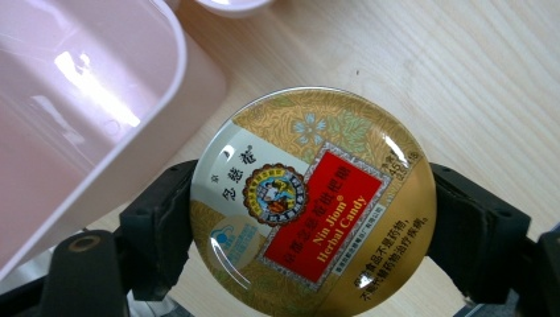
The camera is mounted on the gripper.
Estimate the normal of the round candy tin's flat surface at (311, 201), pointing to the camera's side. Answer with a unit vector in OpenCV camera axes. (-0.05, 0.18, -0.98)
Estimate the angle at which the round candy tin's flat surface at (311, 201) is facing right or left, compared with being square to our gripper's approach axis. left by 3°
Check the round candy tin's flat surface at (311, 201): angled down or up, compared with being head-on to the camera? down
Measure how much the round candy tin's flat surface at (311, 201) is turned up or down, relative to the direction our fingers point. up by 8°
